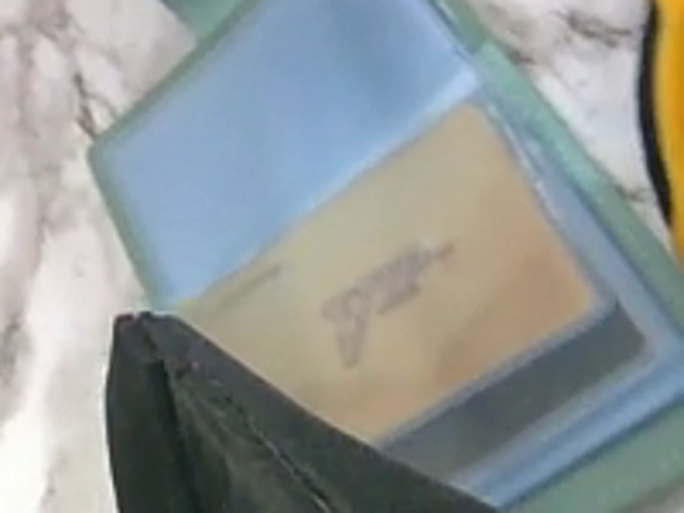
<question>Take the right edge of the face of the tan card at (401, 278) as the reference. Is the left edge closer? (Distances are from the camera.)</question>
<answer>No.</answer>
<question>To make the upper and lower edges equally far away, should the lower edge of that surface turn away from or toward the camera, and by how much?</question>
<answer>Turn it away from the camera by 22 deg.</answer>
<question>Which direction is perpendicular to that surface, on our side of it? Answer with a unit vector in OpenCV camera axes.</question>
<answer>(-0.54, -0.34, -0.77)</answer>
